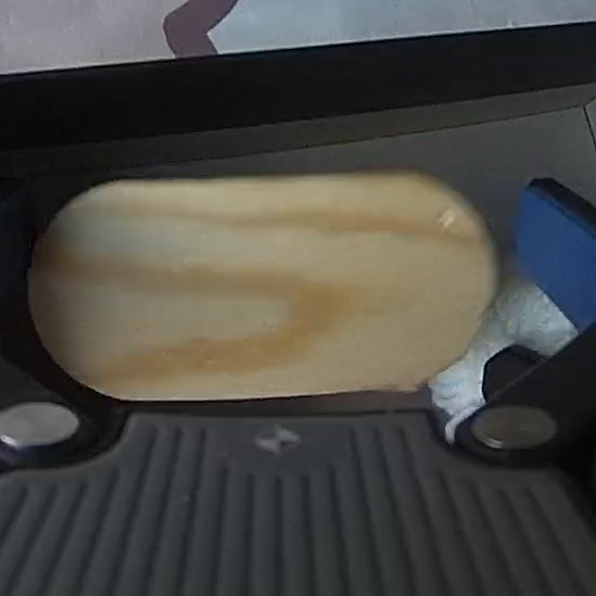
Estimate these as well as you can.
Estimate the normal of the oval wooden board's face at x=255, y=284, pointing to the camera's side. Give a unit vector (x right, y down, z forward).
x=0.03, y=0.40, z=-0.92
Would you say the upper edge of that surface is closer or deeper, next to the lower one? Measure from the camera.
Closer.
